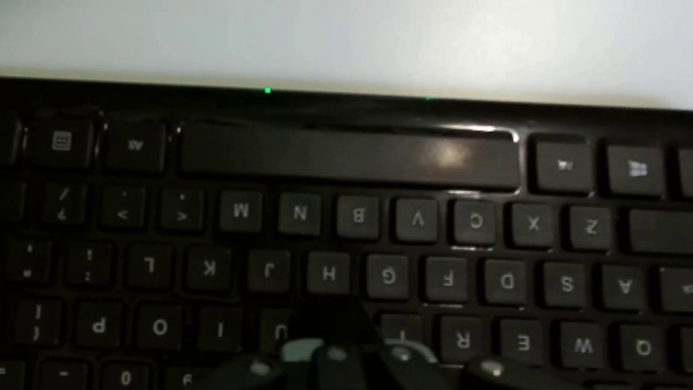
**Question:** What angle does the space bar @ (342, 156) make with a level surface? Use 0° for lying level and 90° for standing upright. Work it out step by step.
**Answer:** Ends: right (522, 167); left (181, 145)
Axis, left to right (right, down, forward): (0.98, 0.08, 0.20)
Up: (0.21, -0.28, -0.94)
Result: 0 degrees

